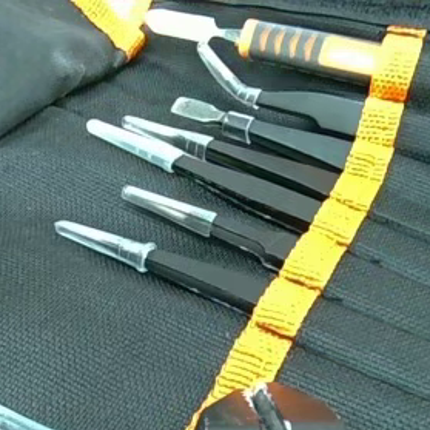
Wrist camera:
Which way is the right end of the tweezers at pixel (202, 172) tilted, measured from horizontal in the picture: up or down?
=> down
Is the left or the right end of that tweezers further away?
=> the left end
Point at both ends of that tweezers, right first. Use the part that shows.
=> (313, 219) and (87, 123)
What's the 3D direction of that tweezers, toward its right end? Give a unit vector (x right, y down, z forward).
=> [0.86, 0.37, -0.35]
